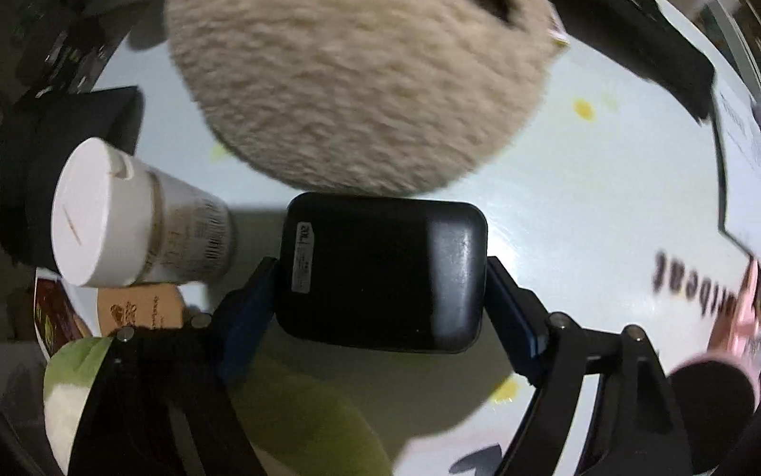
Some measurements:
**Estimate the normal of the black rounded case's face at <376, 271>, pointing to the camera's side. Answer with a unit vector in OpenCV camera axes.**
[-0.09, -0.08, -0.99]

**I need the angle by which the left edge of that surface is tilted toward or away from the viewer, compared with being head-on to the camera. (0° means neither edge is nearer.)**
6° away from the viewer.

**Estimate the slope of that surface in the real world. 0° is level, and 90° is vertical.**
2°.

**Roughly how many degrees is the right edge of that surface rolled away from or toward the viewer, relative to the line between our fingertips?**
7° toward the viewer.

